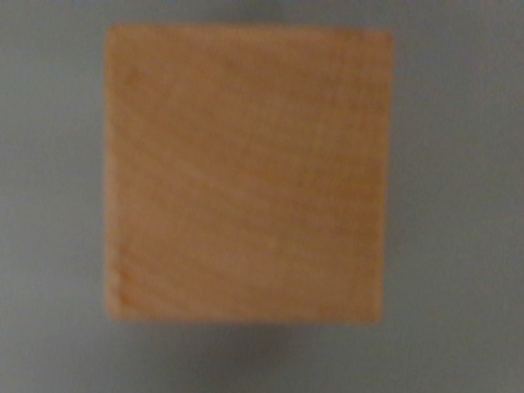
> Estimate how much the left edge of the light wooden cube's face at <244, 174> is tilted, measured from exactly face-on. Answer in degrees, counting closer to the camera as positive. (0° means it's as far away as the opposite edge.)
6
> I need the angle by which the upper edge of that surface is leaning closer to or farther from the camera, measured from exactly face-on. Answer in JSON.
{"direction": "farther", "degrees": 5}
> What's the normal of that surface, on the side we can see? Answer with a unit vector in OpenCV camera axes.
x=0.13, y=-0.06, z=-0.99
